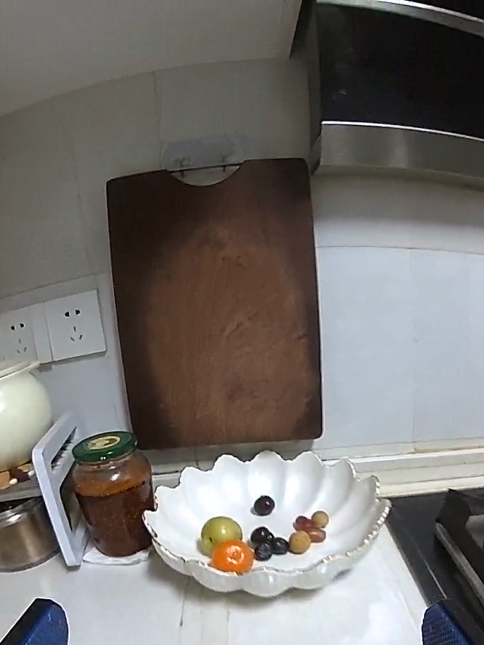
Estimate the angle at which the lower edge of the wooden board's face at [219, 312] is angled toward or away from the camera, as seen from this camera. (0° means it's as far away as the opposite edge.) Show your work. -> Normal (right, down, forward): [-0.01, 0.07, -1.00]
Result: 3° away
